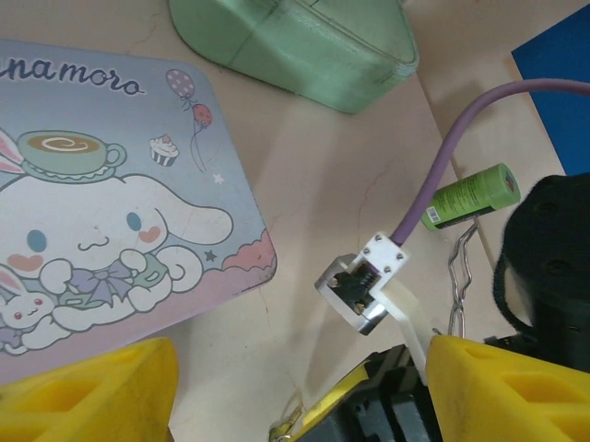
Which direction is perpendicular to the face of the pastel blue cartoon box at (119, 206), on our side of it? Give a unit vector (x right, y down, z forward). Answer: [0.64, -0.31, -0.70]
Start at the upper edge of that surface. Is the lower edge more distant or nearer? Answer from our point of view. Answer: Nearer
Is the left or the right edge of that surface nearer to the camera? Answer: The left edge
